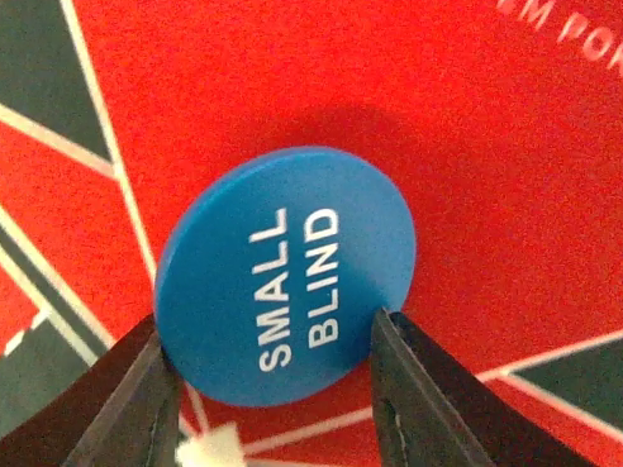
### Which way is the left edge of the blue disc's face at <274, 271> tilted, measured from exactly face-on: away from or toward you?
Toward me

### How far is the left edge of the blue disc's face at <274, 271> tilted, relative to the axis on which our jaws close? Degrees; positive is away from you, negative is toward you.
-20

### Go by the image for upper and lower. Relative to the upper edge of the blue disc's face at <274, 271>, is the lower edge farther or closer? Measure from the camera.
Farther

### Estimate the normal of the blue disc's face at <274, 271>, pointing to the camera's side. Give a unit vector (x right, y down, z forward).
(0.41, 0.42, -0.81)

